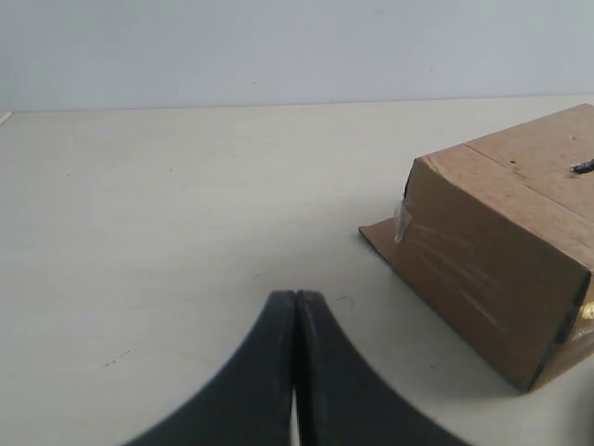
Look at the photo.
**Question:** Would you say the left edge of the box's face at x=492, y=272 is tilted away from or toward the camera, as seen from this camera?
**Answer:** Away

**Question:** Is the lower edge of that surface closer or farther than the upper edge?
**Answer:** Farther

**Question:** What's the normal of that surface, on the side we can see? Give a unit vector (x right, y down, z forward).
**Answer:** [-0.86, 0.27, -0.44]

